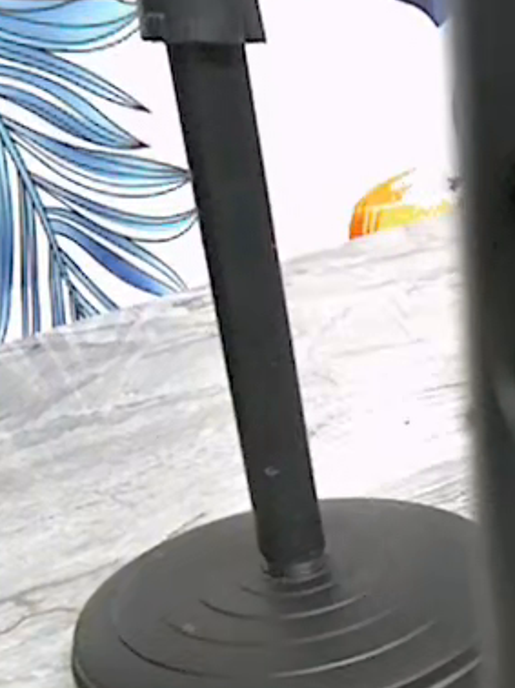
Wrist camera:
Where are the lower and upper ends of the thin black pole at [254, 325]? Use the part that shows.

[299, 575] and [203, 41]

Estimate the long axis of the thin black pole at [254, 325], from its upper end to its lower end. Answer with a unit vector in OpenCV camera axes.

[0.13, 0.97, 0.23]

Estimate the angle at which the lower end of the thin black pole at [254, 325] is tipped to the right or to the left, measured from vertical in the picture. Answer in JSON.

{"direction": "right", "degrees": 10}

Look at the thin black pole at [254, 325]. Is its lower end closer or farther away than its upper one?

Farther away.

